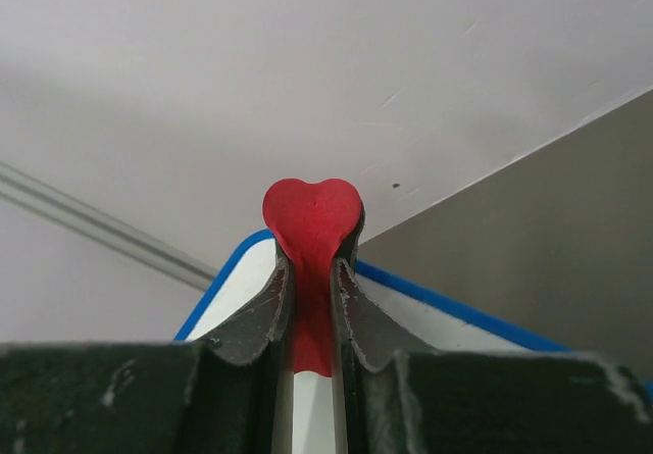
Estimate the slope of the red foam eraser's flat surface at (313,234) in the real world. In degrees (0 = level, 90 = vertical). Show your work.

Normal (right, down, forward): x=0.05, y=-0.22, z=-0.97
Up: x=-0.80, y=-0.48, z=-0.36
Result: 65 degrees

